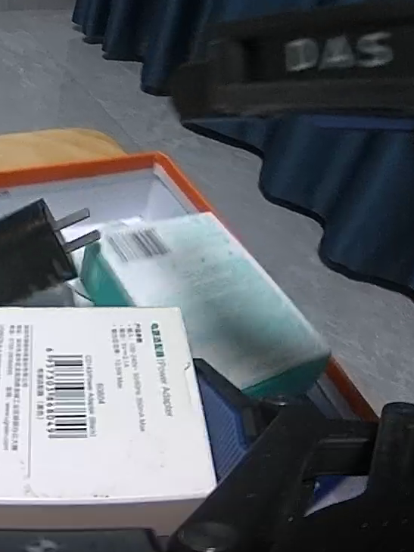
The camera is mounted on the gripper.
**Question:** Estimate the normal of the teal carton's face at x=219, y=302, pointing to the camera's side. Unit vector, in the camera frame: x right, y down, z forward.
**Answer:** x=0.29, y=-0.72, z=-0.63

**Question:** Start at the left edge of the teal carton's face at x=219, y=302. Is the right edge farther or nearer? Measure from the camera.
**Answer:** farther

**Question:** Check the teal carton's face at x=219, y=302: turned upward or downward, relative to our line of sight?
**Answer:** up

